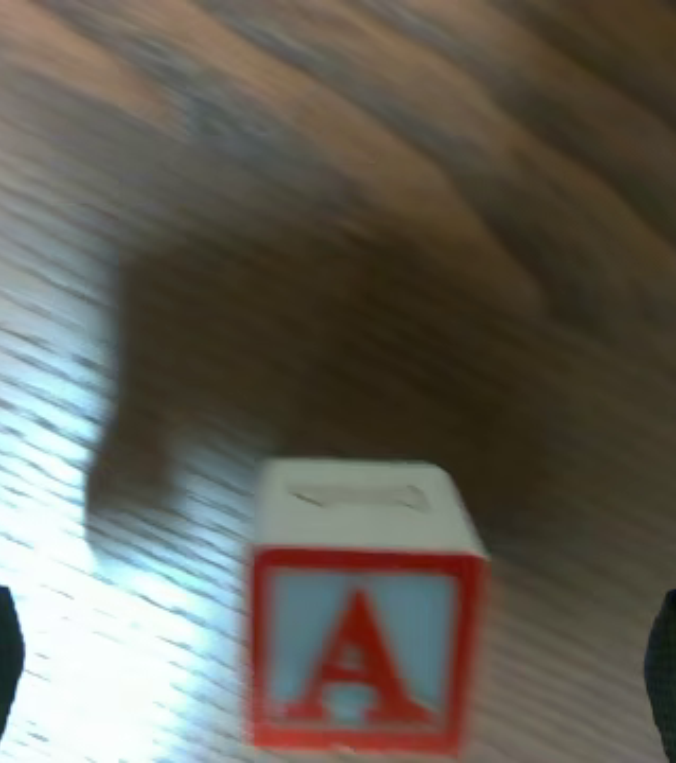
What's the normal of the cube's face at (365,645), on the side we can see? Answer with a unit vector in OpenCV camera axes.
x=0.01, y=0.21, z=-0.98

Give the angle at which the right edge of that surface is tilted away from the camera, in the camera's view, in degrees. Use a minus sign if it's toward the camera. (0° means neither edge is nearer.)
3

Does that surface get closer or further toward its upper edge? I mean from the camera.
closer

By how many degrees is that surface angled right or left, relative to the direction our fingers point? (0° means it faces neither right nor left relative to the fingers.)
0°

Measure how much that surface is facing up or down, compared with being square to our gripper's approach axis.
up by 14°

